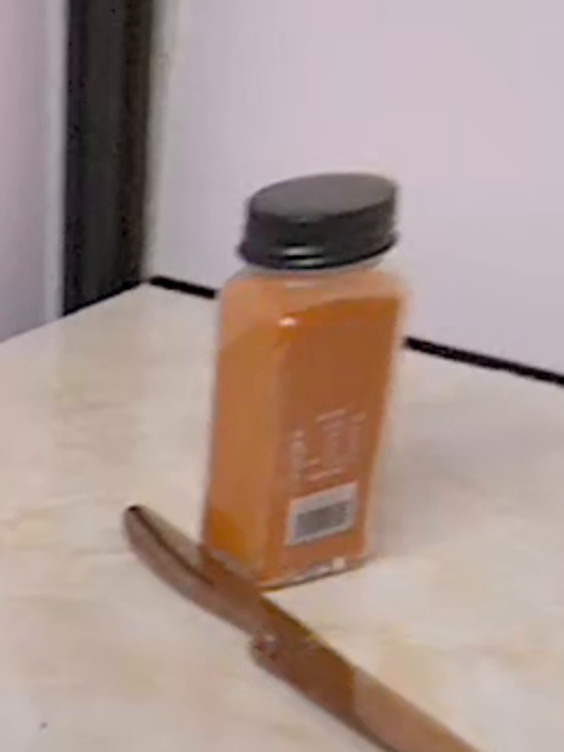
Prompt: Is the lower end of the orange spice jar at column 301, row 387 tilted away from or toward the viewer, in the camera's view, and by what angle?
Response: 17 degrees away from the viewer

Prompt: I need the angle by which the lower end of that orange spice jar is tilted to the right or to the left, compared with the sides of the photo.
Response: 6 degrees to the left

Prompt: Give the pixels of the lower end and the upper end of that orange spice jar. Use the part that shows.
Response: column 280, row 585 and column 324, row 174

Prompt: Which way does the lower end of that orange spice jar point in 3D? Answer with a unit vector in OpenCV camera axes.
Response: [-0.03, 0.96, 0.28]

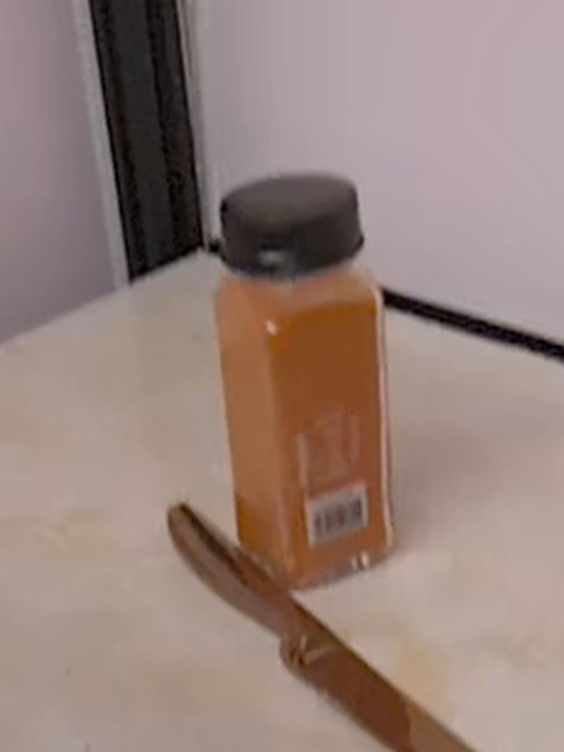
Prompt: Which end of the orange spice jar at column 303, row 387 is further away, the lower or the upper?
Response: The lower end

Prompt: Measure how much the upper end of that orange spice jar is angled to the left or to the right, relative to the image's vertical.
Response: 4 degrees to the left

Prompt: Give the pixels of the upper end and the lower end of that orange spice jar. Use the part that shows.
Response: column 287, row 174 and column 317, row 583

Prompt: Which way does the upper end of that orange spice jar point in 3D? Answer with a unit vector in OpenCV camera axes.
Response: [-0.09, -0.95, -0.31]

